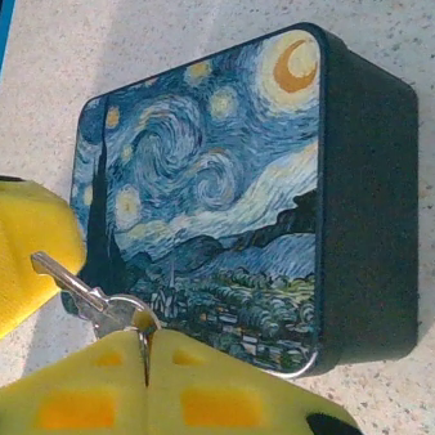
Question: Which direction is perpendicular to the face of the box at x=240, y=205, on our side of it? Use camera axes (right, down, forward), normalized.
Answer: (-0.69, -0.10, -0.72)

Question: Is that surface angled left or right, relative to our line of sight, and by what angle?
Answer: Left by 42°

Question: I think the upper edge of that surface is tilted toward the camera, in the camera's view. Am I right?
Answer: No

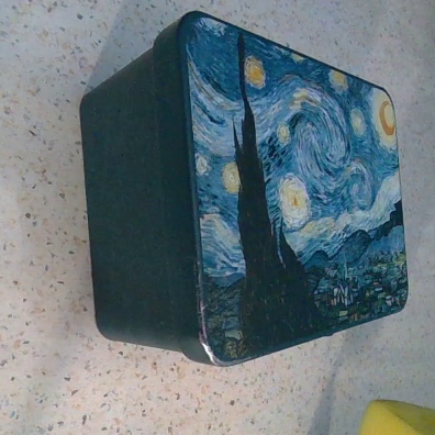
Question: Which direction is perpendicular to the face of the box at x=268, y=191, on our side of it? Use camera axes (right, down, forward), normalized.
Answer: (0.73, -0.12, -0.67)

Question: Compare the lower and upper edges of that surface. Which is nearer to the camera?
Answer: The lower edge

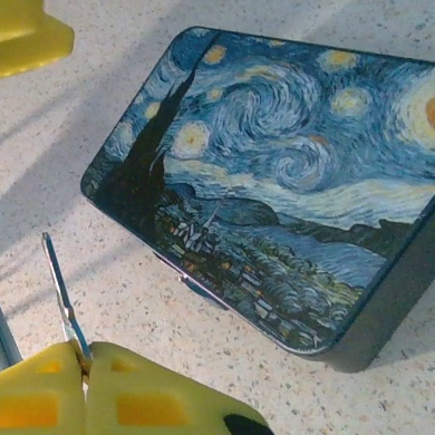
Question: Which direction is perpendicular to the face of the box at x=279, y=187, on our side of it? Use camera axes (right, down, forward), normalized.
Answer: (-0.41, -0.35, -0.84)

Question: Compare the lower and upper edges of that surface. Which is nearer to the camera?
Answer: The lower edge

